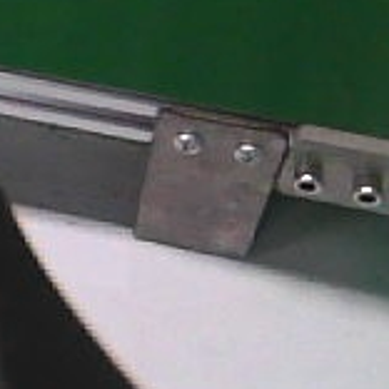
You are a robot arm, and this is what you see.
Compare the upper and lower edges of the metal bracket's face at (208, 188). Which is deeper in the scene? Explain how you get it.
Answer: Normal (right, down, forward): [-0.11, 0.86, -0.49]
Result: Lower
